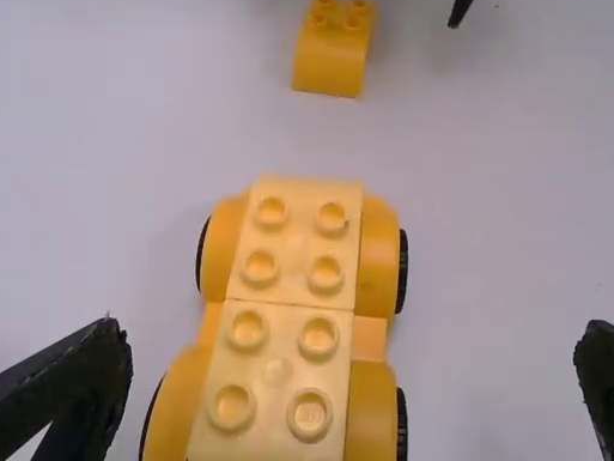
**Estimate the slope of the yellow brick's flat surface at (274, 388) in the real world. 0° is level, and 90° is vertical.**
0 degrees

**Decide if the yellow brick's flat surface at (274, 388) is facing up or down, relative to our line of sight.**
up

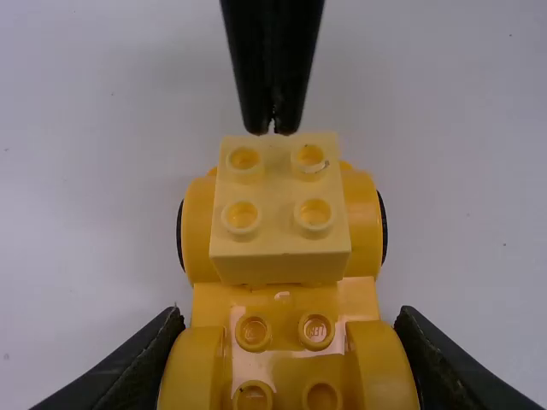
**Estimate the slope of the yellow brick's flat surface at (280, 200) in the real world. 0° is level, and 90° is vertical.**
4 degrees

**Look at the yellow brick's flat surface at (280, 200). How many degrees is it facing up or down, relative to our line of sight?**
up by 25 degrees

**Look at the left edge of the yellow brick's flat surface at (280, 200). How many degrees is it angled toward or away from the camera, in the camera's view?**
away from the camera by 1 degree

